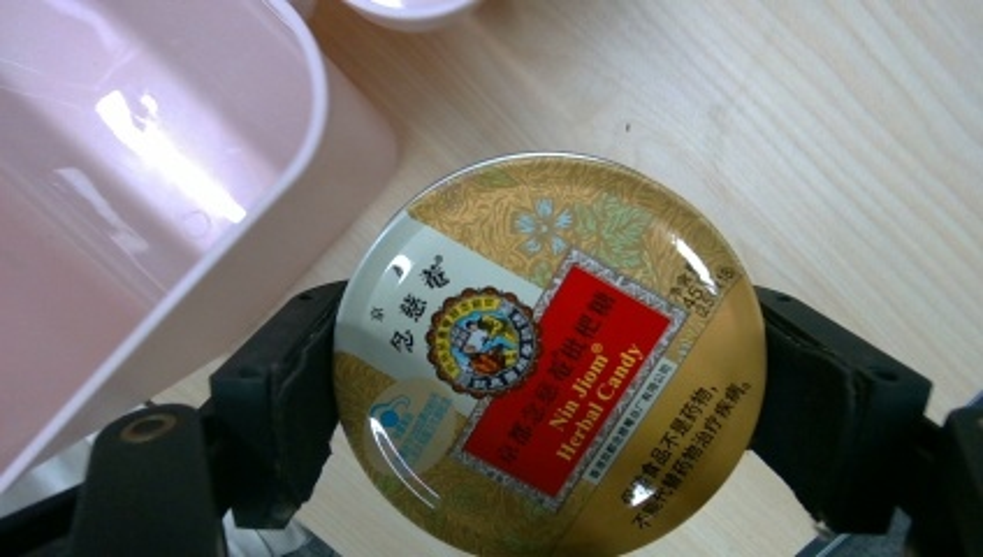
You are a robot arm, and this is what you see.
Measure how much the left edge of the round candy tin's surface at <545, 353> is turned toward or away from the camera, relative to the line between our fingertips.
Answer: away by 3°
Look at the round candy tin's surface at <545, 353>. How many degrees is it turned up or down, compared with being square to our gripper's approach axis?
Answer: up by 8°
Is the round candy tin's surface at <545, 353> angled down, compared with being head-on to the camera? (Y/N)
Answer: Y
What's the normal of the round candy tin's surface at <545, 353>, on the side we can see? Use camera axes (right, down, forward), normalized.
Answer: [-0.05, 0.18, -0.98]
